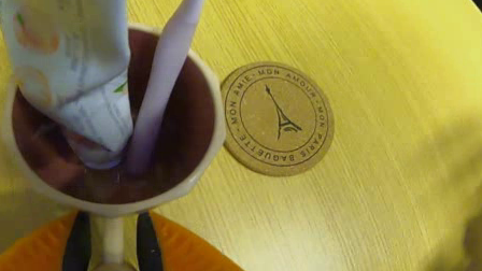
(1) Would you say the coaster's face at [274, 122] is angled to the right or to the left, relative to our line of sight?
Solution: right
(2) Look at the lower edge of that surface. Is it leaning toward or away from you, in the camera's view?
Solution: toward
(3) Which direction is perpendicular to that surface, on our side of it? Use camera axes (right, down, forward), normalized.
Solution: (0.36, -0.28, -0.89)
